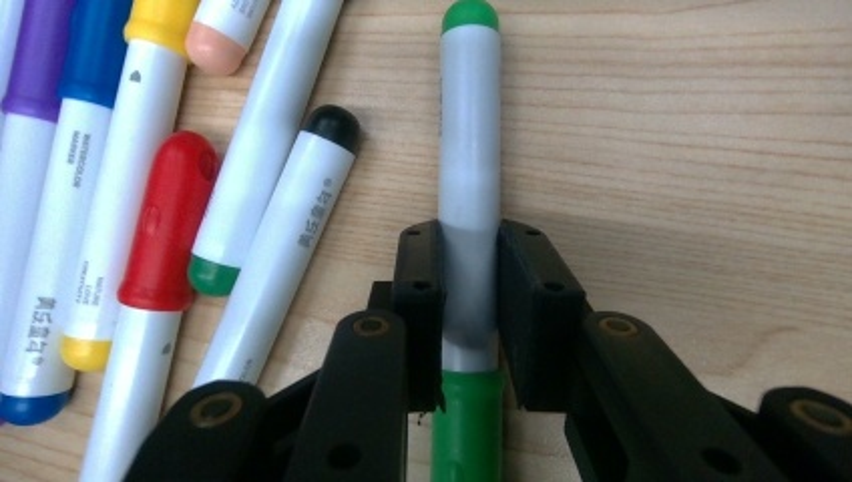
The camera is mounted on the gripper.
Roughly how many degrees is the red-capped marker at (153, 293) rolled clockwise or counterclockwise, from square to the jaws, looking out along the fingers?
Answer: 13° clockwise
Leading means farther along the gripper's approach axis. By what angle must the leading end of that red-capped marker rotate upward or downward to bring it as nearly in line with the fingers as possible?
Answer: turn it 72° downward
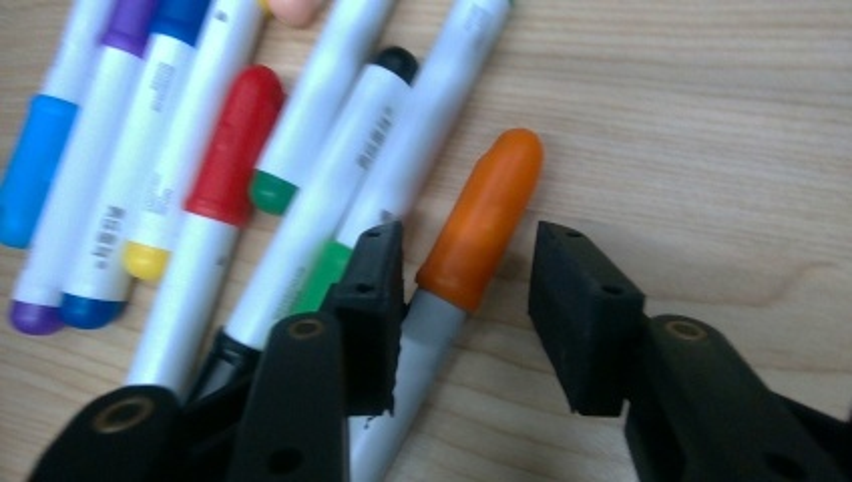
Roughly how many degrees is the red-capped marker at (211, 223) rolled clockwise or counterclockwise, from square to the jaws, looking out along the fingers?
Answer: 17° clockwise
